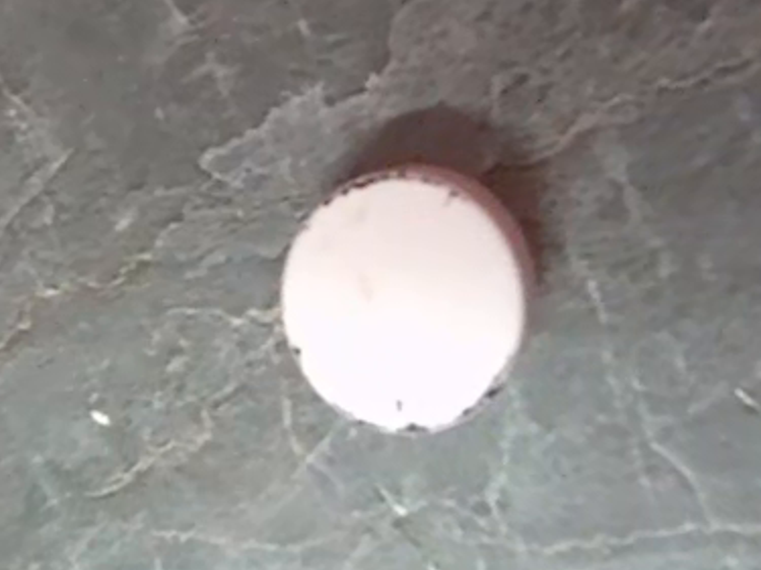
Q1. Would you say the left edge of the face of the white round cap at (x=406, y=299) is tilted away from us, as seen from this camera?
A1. yes

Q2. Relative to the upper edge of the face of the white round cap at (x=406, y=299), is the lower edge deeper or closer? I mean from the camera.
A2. deeper

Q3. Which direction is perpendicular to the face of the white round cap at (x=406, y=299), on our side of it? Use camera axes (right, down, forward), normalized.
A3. x=-0.24, y=0.14, z=-0.96

